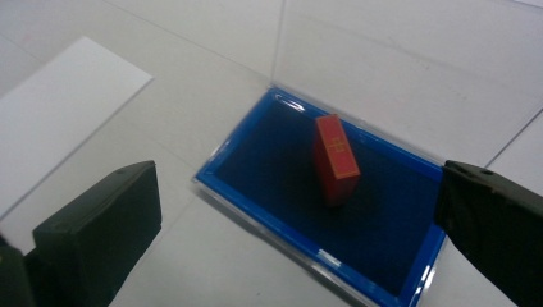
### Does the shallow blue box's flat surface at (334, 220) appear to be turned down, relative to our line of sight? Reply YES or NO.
NO

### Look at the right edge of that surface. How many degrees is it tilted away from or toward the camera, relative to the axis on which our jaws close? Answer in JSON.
{"direction": "toward", "degrees": 6}

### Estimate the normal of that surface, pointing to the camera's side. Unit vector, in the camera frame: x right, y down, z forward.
[-0.09, -0.46, -0.88]

